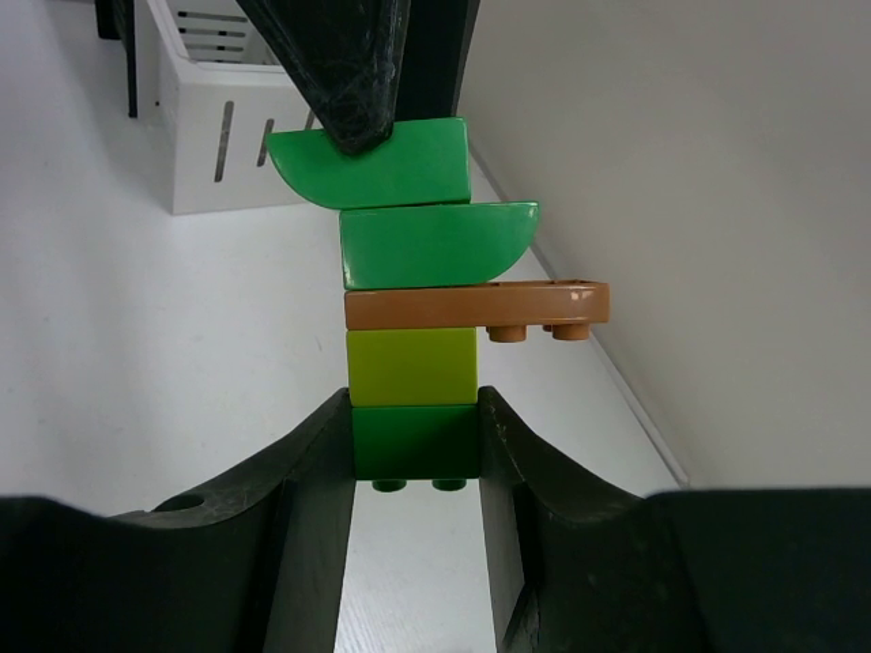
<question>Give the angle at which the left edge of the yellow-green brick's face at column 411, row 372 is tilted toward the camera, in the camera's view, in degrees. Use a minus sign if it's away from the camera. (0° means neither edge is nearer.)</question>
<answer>-2</answer>
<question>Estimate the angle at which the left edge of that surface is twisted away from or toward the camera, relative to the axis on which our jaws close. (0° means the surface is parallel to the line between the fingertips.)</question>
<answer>Toward by 1°.</answer>
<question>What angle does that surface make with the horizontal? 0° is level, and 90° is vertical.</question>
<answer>46°.</answer>
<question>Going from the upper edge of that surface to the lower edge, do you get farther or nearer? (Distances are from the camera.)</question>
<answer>Farther.</answer>
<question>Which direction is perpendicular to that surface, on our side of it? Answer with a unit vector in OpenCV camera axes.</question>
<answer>(0.01, 0.14, -0.99)</answer>
